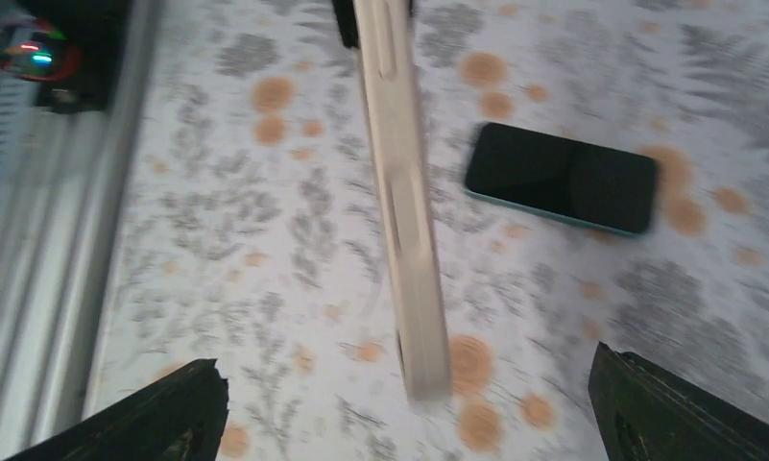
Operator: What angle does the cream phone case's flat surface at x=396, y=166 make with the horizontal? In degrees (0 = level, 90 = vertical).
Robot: 28 degrees.
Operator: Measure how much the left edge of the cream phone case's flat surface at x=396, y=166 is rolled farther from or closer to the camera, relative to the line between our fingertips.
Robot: 5 degrees closer to the camera.
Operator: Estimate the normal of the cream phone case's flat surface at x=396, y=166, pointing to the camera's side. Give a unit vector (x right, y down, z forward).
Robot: x=-0.01, y=0.09, z=-1.00
